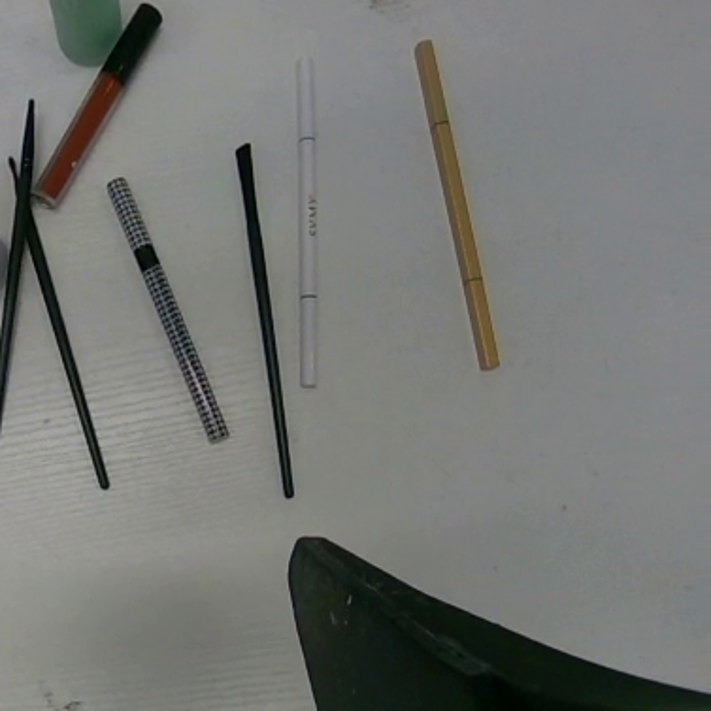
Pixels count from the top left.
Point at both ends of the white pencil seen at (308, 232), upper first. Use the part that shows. (306, 58) and (309, 387)
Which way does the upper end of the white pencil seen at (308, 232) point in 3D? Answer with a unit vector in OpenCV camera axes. x=-0.03, y=-0.98, z=0.21
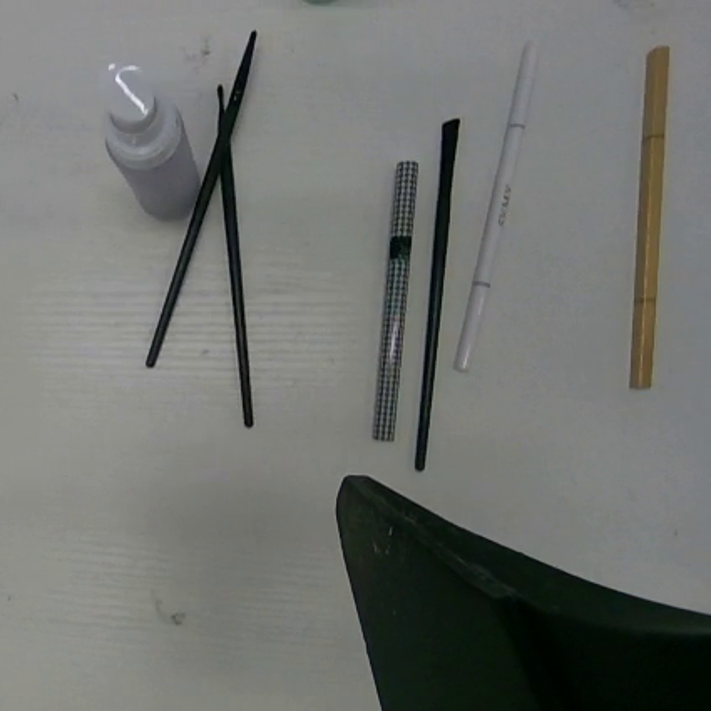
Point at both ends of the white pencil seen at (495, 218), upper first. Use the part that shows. (534, 42) and (461, 370)
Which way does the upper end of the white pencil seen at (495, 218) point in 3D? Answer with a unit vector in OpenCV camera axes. x=0.20, y=-0.97, z=0.11
